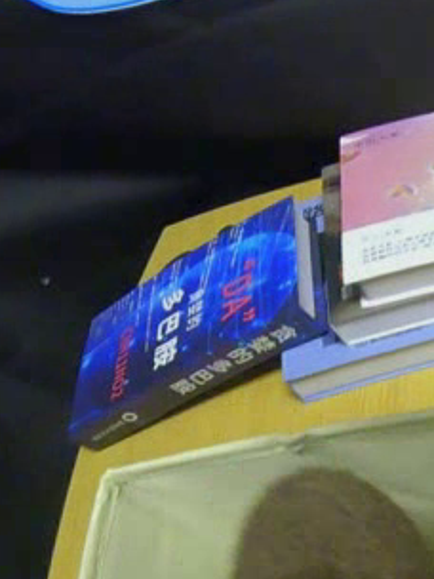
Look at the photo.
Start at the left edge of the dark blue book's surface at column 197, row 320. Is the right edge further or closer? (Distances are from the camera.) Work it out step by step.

Normal (right, down, forward): (-0.67, -0.56, -0.49)
Result: Closer

